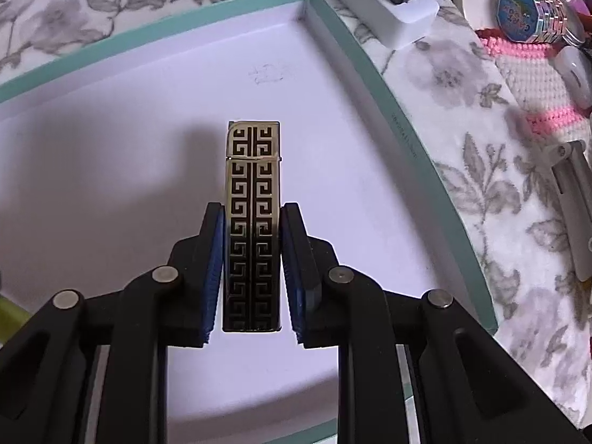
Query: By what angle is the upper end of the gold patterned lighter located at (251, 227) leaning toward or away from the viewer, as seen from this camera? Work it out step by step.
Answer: Ends: upper (253, 121); lower (249, 332)
Axis, lower to upper (right, down, forward): (-0.01, -1.00, 0.07)
Result: 4° away.
